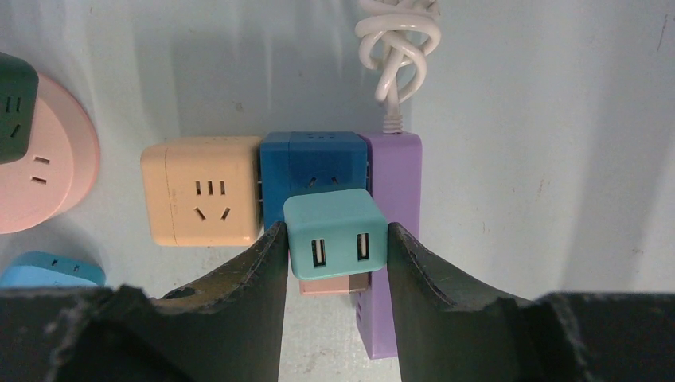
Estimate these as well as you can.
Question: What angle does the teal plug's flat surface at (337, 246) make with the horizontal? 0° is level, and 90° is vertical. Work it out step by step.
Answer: Normal (right, down, forward): [0.11, 0.23, -0.97]
Up: [0.12, 0.27, -0.95]
Result: 2°.

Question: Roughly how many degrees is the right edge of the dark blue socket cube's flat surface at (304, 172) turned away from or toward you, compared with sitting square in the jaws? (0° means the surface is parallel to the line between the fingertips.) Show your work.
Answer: Normal (right, down, forward): [0.11, 0.23, -0.97]
Line between the fingertips: [1.00, -0.01, -0.02]
Result: Away by 7°.

